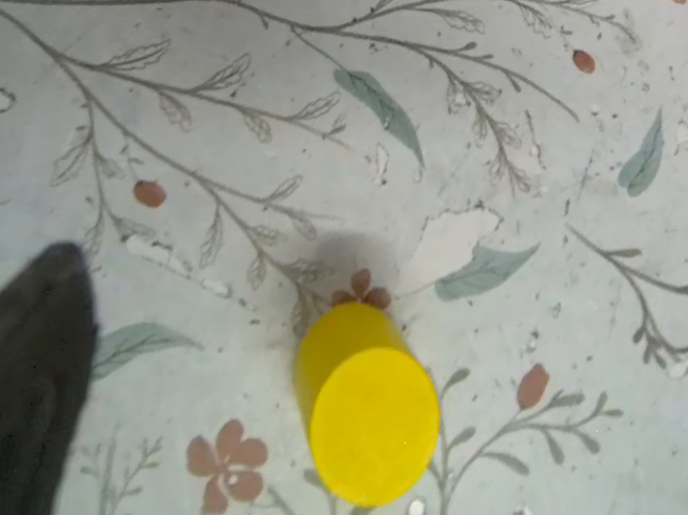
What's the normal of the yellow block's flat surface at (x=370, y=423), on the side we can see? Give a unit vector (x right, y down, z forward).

x=0.17, y=0.24, z=-0.96

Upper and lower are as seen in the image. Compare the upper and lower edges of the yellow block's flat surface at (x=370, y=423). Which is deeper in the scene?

Lower

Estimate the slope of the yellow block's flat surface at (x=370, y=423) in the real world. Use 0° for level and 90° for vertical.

1°

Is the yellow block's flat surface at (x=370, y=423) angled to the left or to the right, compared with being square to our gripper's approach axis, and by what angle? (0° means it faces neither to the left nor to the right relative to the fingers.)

Right by 17°

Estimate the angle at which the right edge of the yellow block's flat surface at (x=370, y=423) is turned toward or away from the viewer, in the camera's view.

Away by 13°

